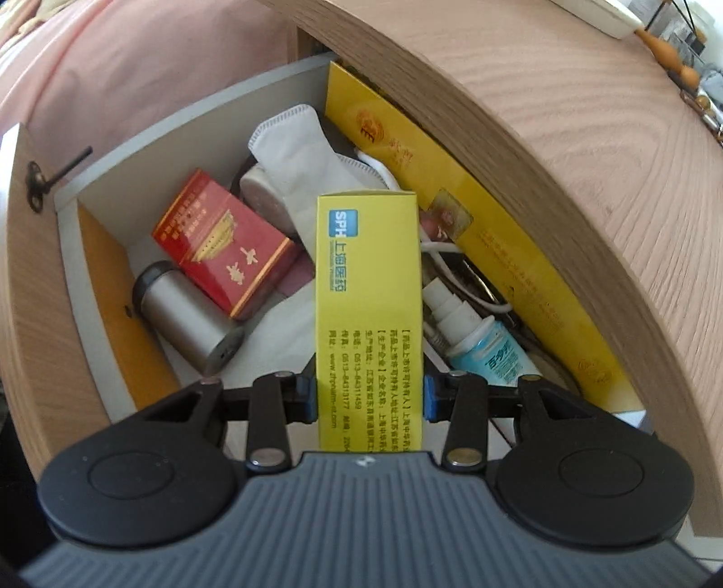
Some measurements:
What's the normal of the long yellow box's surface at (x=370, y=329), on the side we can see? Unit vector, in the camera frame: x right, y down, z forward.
(0.01, -0.06, -1.00)
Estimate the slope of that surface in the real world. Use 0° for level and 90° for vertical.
16 degrees
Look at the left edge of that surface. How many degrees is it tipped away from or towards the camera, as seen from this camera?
2 degrees towards
